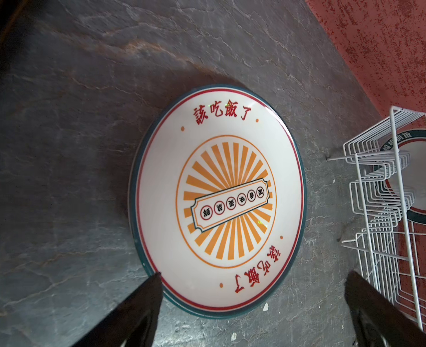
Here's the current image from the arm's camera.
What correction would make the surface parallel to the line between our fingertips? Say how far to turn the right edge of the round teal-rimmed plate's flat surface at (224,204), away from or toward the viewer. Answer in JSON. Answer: {"turn": "toward", "degrees": 41}
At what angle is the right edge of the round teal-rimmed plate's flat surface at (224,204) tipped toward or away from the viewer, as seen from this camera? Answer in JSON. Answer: {"direction": "away", "degrees": 34}
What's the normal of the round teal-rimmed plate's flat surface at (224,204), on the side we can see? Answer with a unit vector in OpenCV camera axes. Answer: [0.50, -0.09, -0.86]
